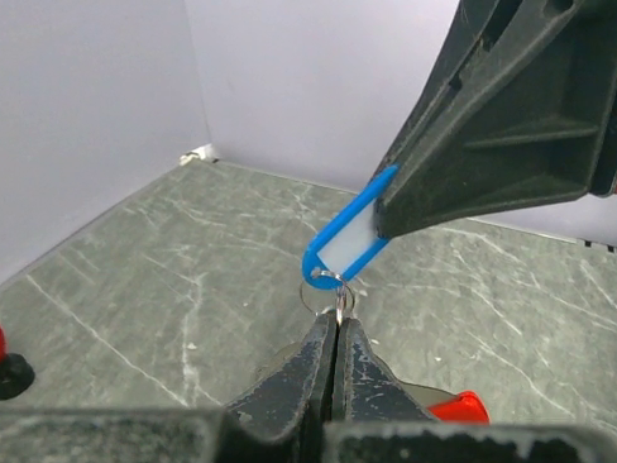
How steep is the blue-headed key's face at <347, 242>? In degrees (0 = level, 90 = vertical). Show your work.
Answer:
Normal (right, down, forward): (0.37, 0.26, -0.89)
Up: (-0.05, -0.82, -0.58)
Result: 74°
